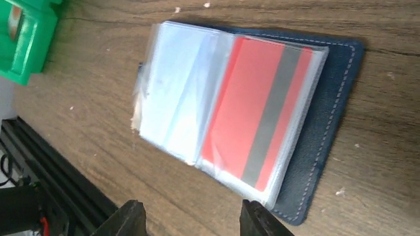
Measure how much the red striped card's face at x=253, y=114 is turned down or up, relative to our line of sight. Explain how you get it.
Normal (right, down, forward): (-0.62, -0.05, -0.78)
Result: 4 degrees up

